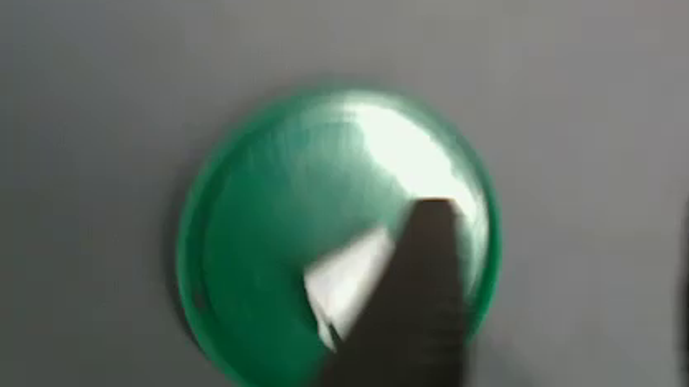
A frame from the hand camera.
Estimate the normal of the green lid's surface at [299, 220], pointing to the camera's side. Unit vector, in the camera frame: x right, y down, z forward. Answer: x=0.06, y=0.19, z=-0.98
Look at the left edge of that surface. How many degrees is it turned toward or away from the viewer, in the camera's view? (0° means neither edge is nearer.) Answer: 1 deg toward.
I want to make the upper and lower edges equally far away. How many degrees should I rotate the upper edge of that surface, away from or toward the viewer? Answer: Turn it 12 deg away from the viewer.
